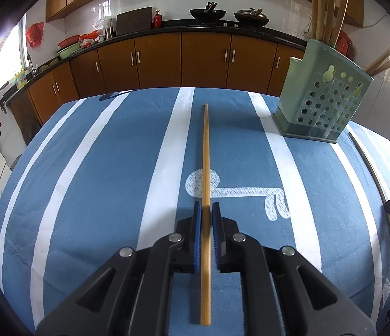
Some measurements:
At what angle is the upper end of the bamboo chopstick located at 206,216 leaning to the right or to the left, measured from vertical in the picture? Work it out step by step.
Ends: upper 206,104; lower 205,325
Result: 0°.
